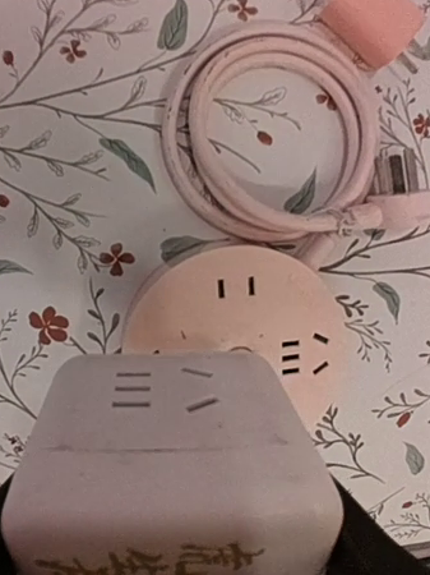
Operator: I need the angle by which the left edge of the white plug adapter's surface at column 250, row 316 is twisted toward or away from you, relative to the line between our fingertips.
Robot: toward by 3 deg
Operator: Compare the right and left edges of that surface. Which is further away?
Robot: right
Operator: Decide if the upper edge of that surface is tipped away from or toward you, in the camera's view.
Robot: toward
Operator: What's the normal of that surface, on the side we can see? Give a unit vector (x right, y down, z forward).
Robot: (0.15, 0.15, -0.98)
